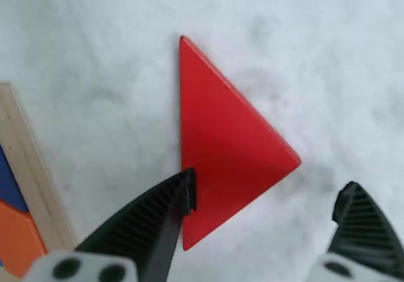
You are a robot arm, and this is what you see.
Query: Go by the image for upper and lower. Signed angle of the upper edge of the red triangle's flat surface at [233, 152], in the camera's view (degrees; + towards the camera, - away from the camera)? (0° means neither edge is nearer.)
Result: 23
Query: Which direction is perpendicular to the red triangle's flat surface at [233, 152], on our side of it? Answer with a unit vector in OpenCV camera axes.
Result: [-0.19, 0.36, -0.91]
